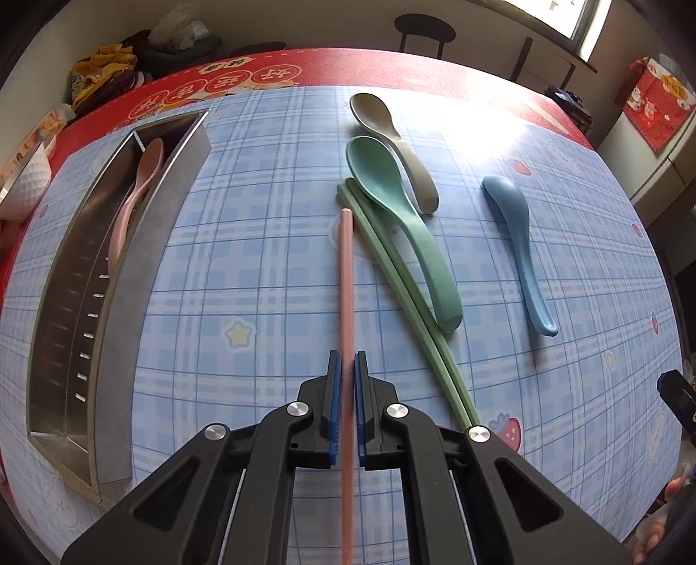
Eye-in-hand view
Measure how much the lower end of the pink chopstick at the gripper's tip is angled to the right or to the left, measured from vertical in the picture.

0°

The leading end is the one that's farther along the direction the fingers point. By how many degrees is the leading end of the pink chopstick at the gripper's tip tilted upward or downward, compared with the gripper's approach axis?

52° up

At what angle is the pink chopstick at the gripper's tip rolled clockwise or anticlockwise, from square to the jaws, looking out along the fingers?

1° anticlockwise

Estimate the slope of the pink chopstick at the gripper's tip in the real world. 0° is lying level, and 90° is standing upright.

1°

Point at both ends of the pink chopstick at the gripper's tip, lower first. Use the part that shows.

(348, 564) and (345, 208)

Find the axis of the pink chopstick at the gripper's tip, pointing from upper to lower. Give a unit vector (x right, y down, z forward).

[0.01, 0.92, -0.40]

